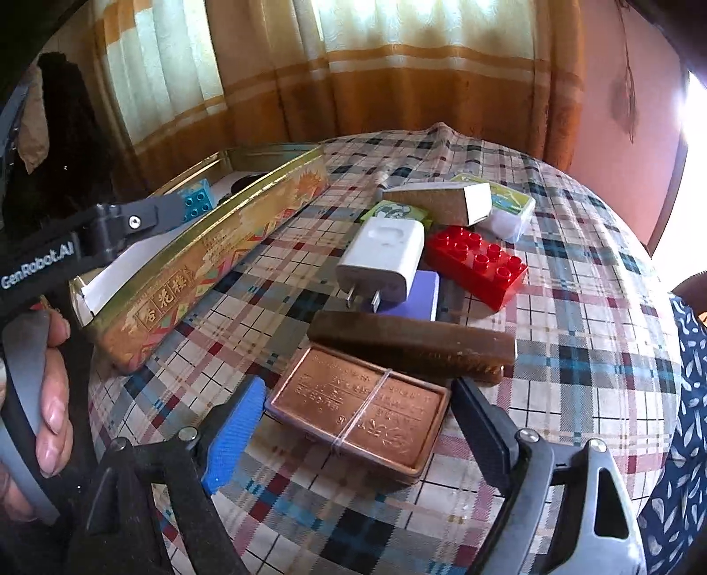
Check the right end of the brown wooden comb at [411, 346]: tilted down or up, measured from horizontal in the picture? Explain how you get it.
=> Ends: right [513, 365]; left [309, 323]
Result: down
